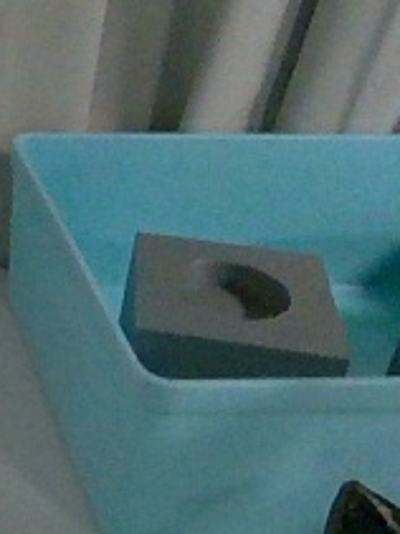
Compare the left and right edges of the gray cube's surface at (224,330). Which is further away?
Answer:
Right
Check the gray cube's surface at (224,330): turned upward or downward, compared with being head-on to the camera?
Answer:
Up
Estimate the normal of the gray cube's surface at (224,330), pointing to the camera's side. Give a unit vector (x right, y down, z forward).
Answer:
x=0.21, y=-0.84, z=-0.50
